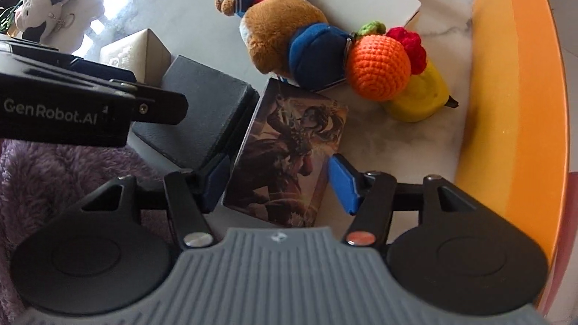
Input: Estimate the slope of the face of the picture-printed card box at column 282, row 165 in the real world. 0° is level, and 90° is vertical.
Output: 17°
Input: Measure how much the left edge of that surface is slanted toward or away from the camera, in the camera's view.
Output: 8° toward
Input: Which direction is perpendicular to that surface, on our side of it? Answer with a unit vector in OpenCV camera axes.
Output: x=0.16, y=-0.07, z=-0.98
